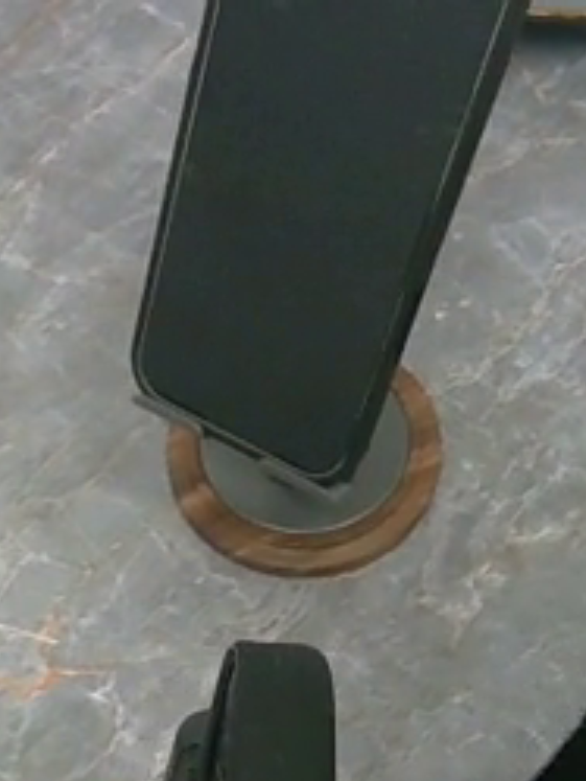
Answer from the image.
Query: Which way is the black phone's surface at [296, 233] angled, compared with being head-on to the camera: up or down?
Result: Down
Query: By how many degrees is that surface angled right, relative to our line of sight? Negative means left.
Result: -24
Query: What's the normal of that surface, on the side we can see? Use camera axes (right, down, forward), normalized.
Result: [-0.40, 0.25, -0.88]
